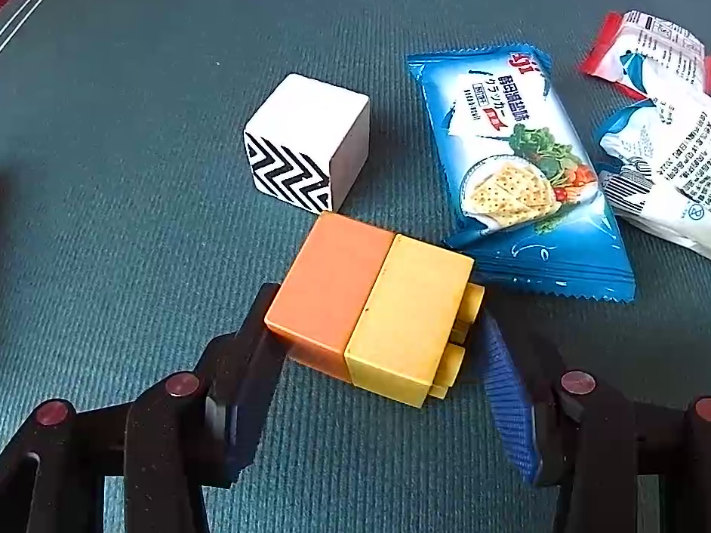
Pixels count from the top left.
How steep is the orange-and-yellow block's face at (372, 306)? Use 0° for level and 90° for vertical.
3°
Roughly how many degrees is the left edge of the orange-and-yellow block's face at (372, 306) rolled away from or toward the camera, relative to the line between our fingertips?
1° away
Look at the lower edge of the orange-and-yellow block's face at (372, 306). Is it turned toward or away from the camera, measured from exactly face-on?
toward
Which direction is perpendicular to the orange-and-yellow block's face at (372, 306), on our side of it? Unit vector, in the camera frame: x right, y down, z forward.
x=-0.05, y=-0.43, z=-0.90
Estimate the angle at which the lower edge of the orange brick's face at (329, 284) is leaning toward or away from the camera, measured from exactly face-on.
24° toward
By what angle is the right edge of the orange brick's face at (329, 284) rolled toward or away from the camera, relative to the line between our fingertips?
1° toward
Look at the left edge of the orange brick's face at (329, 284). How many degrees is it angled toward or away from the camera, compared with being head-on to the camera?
6° away
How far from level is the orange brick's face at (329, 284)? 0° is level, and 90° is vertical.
3°
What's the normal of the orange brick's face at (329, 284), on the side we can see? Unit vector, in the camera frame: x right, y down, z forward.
x=-0.05, y=-0.44, z=-0.90
